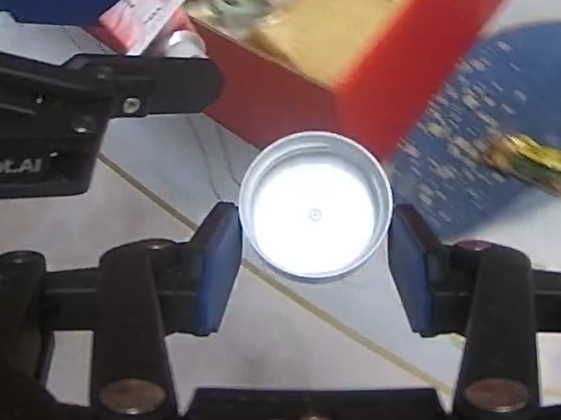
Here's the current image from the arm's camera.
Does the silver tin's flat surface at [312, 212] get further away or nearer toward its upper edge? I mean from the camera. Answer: Further away.
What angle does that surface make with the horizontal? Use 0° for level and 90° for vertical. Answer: 17 degrees.
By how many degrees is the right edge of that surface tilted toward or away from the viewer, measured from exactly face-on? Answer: 6 degrees away.
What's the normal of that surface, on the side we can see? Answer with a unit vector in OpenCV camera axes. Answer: [0.05, -0.22, -0.97]
